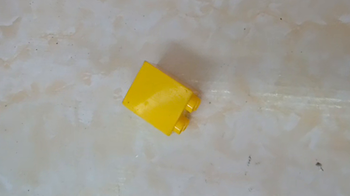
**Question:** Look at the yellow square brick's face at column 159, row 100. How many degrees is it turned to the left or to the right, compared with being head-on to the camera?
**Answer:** 15° left.

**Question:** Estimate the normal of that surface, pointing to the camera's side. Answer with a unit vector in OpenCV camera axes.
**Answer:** x=-0.21, y=0.01, z=-0.98

